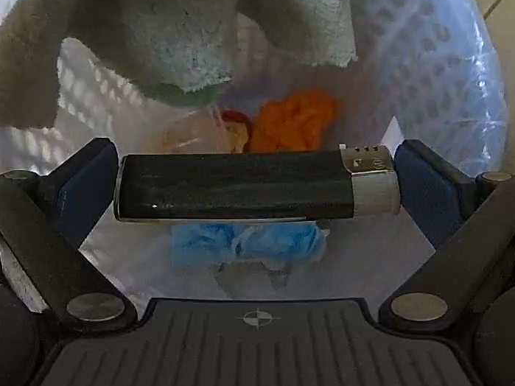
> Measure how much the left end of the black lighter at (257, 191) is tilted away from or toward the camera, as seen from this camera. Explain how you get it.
Ends: left (115, 190); right (399, 184)
Axis, right to left (right, down, forward): x=-1.00, y=0.02, z=-0.05
Result: Toward by 3 degrees.
